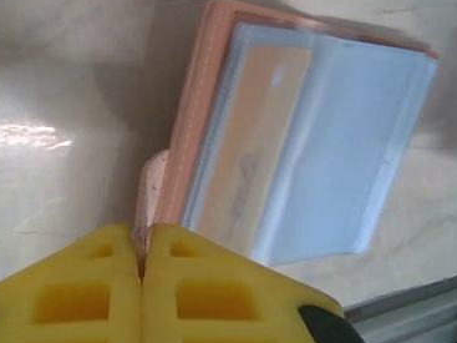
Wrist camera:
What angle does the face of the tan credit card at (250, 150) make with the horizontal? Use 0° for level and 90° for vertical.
1°
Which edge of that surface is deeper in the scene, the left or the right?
right
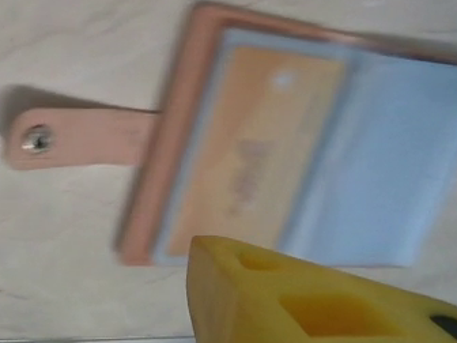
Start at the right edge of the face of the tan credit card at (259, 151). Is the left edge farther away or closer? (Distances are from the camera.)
closer
